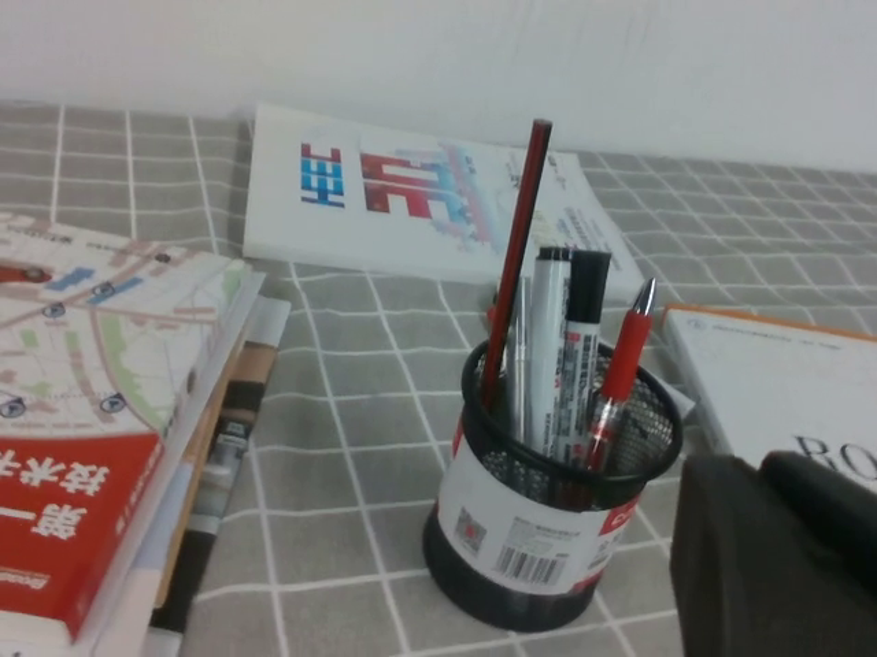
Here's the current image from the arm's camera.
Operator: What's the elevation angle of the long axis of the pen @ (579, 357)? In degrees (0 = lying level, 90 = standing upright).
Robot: 53°
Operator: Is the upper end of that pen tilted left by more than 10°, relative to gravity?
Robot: Yes
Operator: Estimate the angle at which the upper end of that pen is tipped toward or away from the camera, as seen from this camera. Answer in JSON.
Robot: {"direction": "none", "degrees": 0}
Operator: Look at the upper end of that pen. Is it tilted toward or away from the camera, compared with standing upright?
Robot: Away
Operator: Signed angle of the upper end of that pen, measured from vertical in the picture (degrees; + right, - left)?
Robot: 6
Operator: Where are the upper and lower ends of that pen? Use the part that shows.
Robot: (589, 251) and (569, 463)
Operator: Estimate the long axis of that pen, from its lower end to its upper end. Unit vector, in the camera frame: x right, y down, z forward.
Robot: x=0.10, y=-1.00, z=0.01
